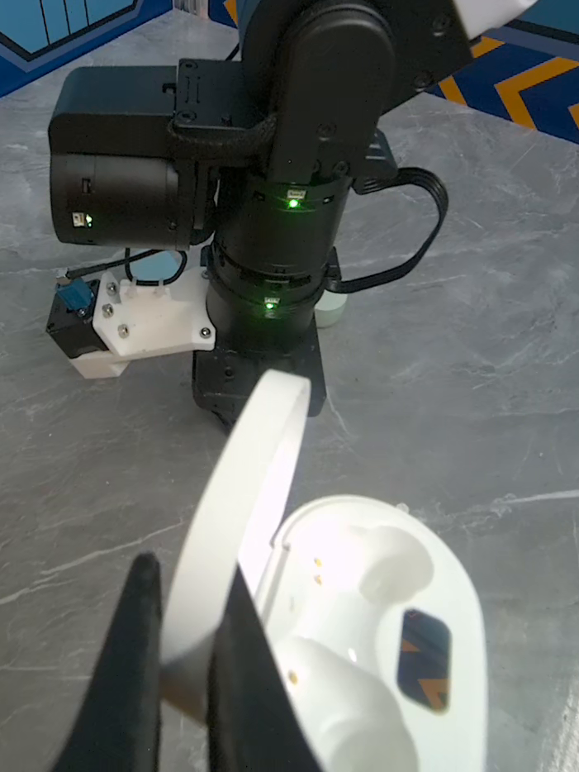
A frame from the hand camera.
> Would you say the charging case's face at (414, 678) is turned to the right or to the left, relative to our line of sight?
to the right
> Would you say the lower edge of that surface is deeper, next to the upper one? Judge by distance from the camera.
no
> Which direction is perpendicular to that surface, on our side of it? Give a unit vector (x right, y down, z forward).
(0.31, -0.69, -0.66)
